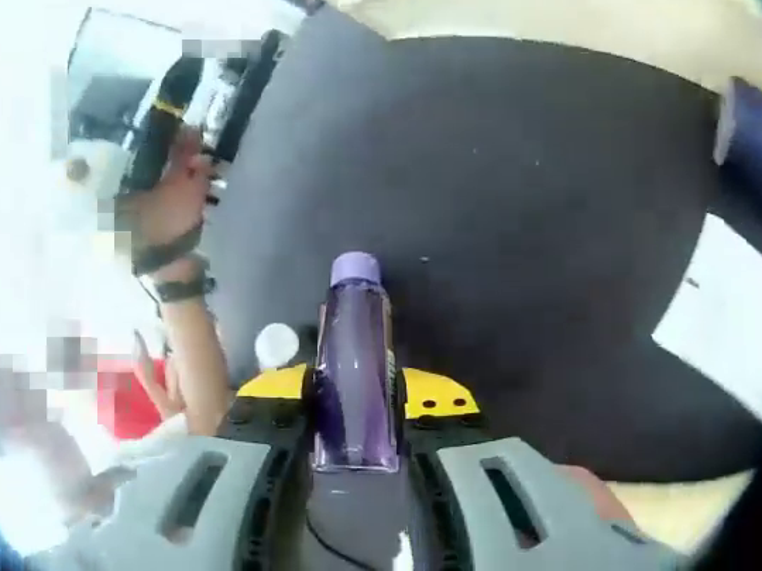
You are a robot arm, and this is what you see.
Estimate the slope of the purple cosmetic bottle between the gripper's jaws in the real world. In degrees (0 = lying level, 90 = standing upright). 23 degrees
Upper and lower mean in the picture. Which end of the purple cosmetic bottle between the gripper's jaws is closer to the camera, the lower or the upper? lower
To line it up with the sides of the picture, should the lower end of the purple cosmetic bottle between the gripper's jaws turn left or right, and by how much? turn it right by 3 degrees
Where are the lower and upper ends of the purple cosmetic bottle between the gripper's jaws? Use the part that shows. (351, 472) and (361, 253)
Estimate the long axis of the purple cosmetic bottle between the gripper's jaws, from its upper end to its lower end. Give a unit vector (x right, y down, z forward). [0.03, 0.68, -0.73]
